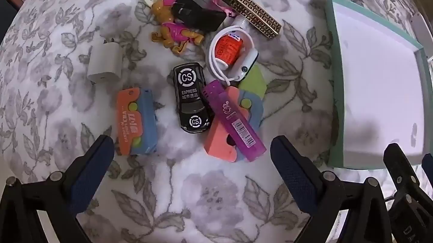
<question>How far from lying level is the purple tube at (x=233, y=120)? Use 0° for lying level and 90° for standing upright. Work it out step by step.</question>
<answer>Ends: upper (x=207, y=84); lower (x=258, y=157)
Axis, lower to upper (right, down, forward): (-0.56, -0.82, 0.10)
Up: (-0.01, -0.14, -0.99)
Result: 1°</answer>
